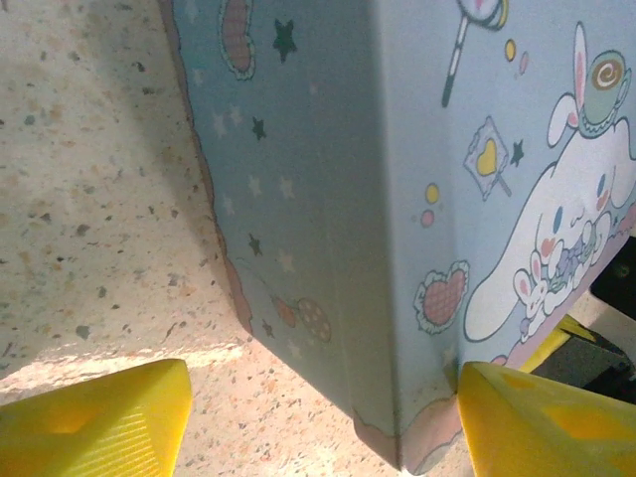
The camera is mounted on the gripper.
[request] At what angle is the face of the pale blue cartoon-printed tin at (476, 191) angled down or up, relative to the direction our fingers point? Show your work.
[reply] Normal (right, down, forward): (0.64, 0.25, -0.73)
Fingers: (0.02, -0.46, 0.89)
Result: Up by 8 deg.
